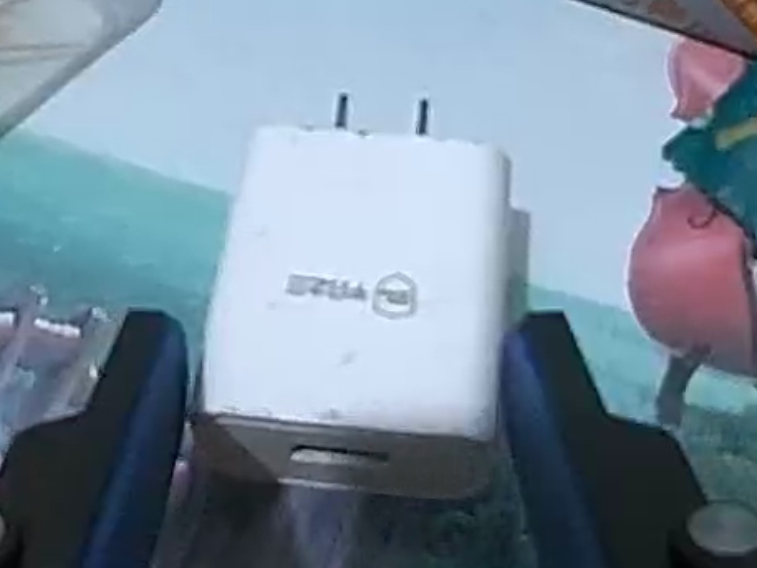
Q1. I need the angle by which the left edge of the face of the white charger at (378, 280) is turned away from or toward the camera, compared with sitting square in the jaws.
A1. Away by 4°

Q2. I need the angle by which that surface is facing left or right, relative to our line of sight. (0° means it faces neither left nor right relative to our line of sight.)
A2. Left by 3°

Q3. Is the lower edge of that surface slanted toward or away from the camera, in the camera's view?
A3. Toward

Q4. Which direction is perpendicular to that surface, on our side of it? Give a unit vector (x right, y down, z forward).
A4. x=-0.04, y=-0.46, z=-0.89

